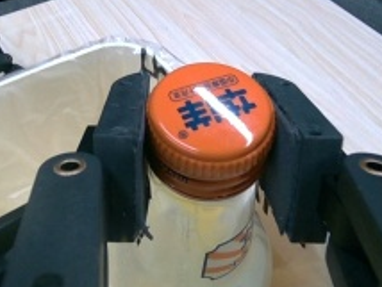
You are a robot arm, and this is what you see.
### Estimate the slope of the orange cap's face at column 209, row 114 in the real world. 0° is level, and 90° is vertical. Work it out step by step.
Normal (right, down, forward): x=0.06, y=-0.63, z=-0.78
Up: x=0.10, y=-0.54, z=-0.84
Result: 6°.

